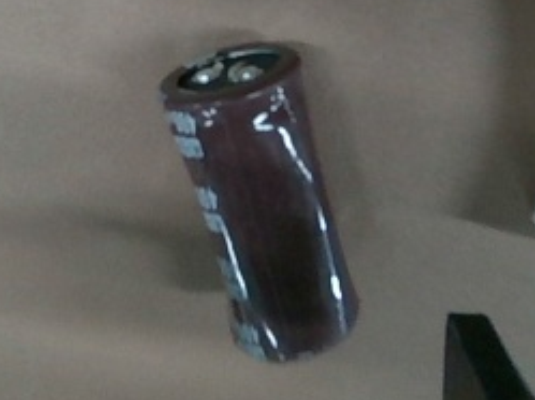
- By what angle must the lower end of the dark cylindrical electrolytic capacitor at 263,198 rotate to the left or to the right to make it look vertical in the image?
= Turn it 15 degrees to the left
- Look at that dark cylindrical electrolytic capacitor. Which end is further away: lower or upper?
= The lower end
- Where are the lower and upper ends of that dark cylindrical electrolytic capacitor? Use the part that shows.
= 305,356 and 224,49
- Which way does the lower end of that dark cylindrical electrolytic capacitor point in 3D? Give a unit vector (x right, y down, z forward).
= (0.23, 0.87, 0.43)
